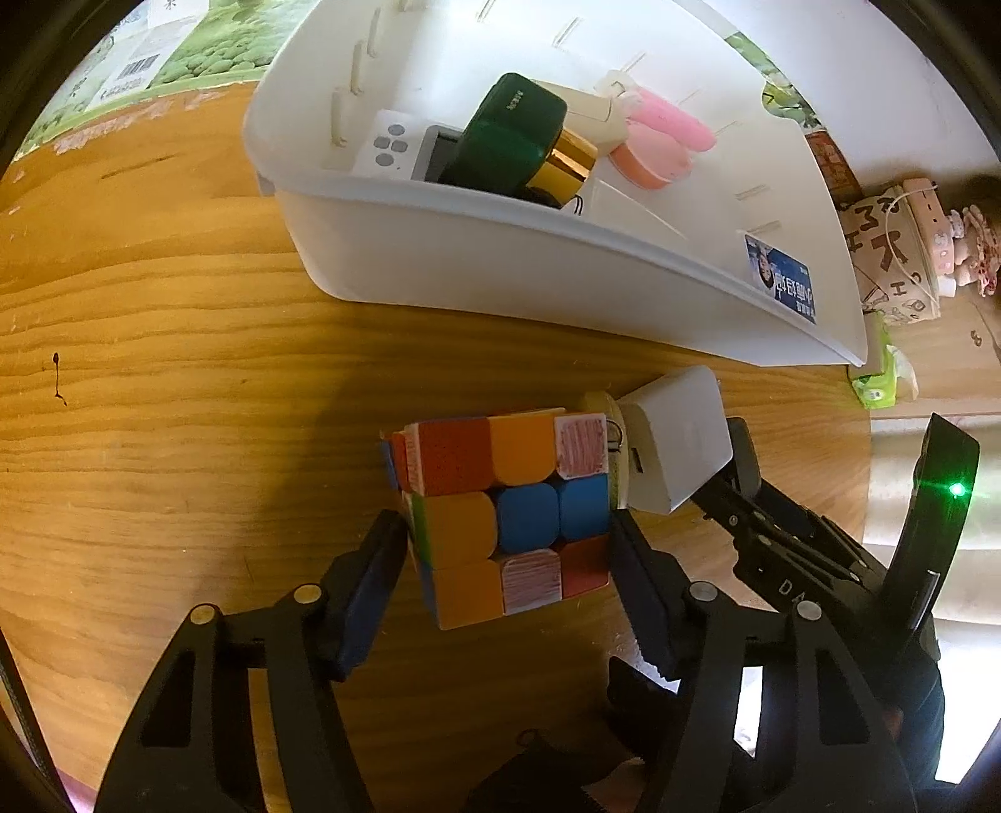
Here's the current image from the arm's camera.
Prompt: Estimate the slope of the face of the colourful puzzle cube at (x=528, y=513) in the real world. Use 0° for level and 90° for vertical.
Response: 0 degrees.

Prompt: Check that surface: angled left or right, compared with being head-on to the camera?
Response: Right.

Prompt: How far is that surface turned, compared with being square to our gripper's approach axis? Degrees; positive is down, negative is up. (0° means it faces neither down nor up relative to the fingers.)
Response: -17

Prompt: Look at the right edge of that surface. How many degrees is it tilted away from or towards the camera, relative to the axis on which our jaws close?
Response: 22 degrees away.

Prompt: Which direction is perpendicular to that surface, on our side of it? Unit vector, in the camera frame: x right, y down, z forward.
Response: (0.38, -0.05, -0.92)

